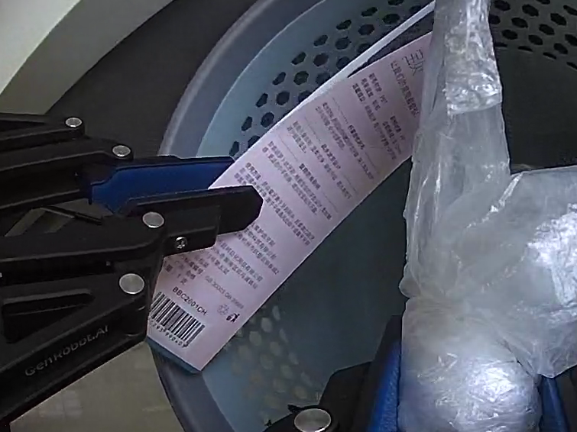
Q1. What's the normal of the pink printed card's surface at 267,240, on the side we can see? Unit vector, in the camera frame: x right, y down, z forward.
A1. [0.37, 0.40, -0.84]

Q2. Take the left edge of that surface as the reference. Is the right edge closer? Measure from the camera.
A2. No.

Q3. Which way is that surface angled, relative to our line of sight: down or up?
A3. Down.

